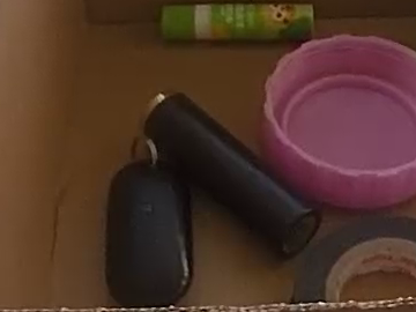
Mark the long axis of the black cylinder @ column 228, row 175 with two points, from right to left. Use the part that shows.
column 308, row 244 and column 148, row 106

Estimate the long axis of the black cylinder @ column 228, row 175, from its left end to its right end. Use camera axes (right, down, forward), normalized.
[0.70, 0.60, -0.38]

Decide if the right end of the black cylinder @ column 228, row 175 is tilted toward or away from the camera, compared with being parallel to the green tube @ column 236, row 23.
toward

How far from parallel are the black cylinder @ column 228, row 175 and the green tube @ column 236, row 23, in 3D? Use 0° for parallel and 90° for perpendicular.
44°

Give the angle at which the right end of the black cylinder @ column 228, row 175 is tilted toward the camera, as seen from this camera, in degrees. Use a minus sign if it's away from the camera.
21

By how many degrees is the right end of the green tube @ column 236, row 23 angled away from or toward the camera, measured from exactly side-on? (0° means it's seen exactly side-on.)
toward by 1°

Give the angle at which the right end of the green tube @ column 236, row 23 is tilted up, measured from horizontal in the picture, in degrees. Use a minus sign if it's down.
0

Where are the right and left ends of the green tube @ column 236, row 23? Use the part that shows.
column 314, row 24 and column 157, row 23

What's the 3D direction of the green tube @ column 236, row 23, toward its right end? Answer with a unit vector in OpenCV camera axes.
[1.00, 0.01, -0.05]

